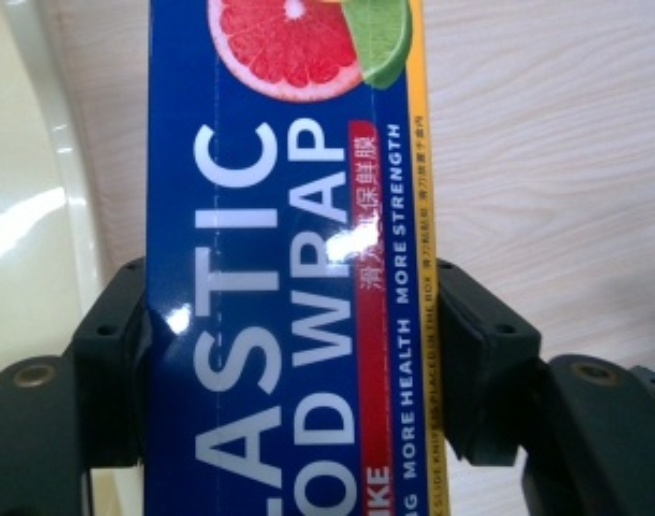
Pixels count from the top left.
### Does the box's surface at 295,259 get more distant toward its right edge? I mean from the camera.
Yes

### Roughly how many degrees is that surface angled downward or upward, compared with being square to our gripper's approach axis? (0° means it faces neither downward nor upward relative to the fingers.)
Upward by 25 deg

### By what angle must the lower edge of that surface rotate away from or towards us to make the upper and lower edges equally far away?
Turn it away from us by 7 deg

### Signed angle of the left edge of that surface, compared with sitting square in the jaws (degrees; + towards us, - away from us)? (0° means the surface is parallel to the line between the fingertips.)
2

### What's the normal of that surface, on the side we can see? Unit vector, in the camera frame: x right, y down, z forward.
x=0.21, y=-0.13, z=-0.97

